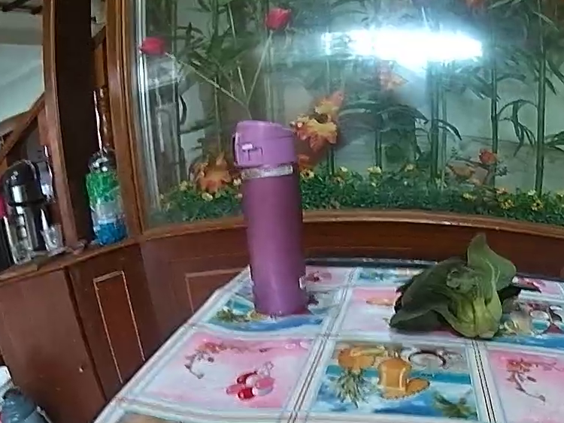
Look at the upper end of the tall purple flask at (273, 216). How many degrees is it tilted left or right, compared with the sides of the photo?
Left by 5°
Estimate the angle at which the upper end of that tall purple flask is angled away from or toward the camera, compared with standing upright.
Toward the camera by 1°
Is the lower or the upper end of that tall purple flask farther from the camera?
The lower end
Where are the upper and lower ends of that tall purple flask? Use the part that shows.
(265, 118) and (282, 316)
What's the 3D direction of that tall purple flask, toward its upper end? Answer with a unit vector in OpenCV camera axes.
x=-0.09, y=-0.98, z=-0.15
